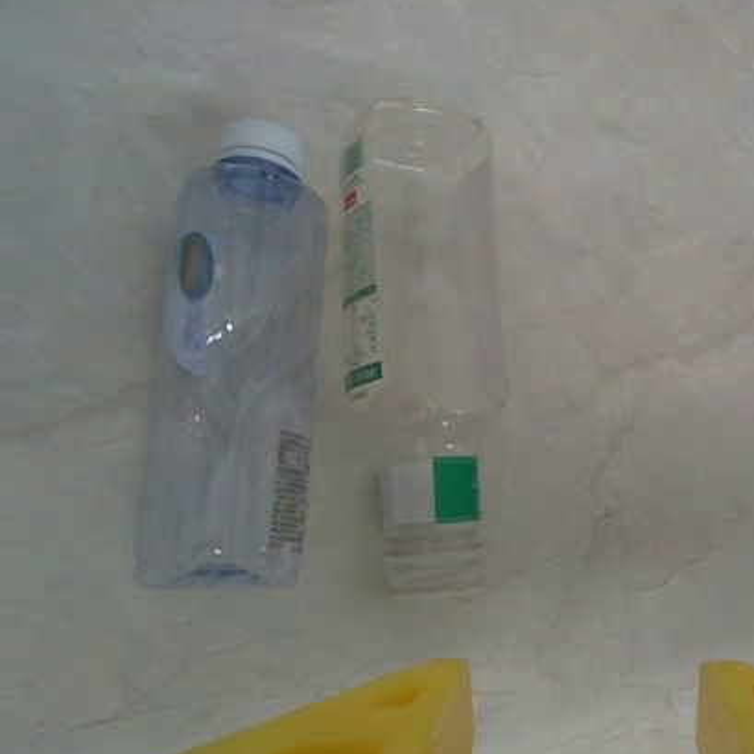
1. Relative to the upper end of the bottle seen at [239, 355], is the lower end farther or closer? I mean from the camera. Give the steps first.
Ends: lower [226, 584]; upper [254, 118]
Axis, upper to lower (right, down, forward): x=0.00, y=0.93, z=-0.37
Result: Closer.
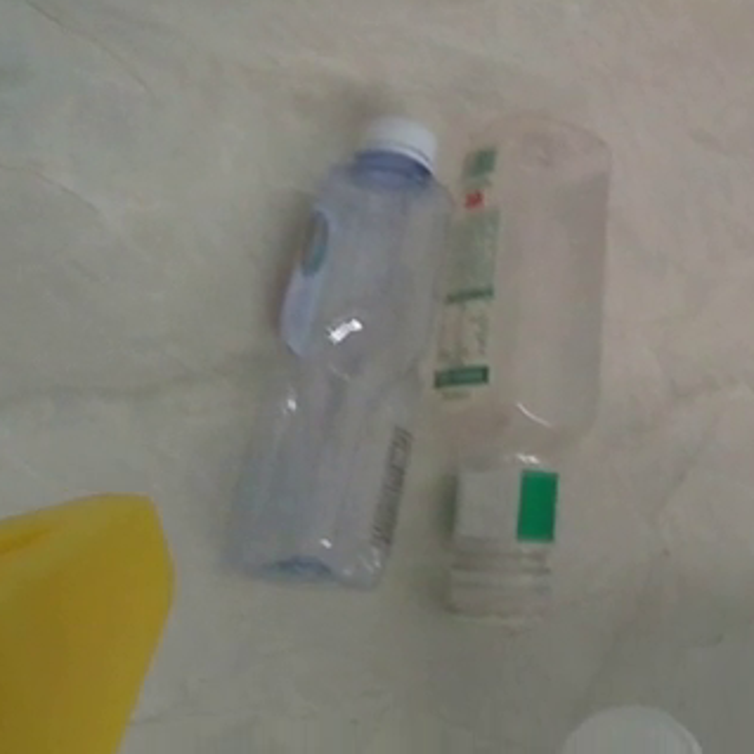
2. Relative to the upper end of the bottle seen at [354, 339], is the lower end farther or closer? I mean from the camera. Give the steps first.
Ends: lower [309, 581]; upper [397, 118]
Axis, upper to lower (right, down, forward): x=-0.14, y=0.95, z=-0.28
Result: Closer.
